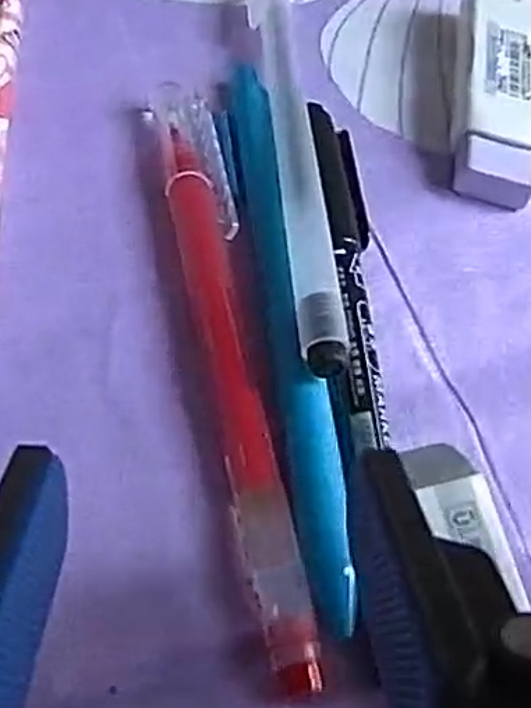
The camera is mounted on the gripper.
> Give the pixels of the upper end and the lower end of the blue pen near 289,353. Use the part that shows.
234,66 and 341,639
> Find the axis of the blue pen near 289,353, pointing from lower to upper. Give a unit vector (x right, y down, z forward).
[-0.15, -0.87, 0.47]
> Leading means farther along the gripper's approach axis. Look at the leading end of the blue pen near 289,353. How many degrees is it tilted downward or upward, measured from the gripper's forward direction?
upward by 39°
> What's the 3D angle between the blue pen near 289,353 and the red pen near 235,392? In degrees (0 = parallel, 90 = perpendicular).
3°
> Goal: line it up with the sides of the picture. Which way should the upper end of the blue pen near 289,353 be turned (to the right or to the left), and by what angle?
turn it to the right by 11°
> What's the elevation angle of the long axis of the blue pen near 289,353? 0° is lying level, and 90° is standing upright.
0°
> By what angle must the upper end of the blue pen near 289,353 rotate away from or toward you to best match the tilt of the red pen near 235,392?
turn it toward me by 1°
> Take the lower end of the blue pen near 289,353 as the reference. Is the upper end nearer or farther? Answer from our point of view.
farther
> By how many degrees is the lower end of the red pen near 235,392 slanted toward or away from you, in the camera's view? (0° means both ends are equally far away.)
toward me by 30°
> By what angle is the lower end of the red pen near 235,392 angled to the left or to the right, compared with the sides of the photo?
to the right by 12°
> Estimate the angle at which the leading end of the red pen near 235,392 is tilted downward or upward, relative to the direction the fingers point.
upward by 39°
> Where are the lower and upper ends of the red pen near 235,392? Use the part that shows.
299,698 and 173,84
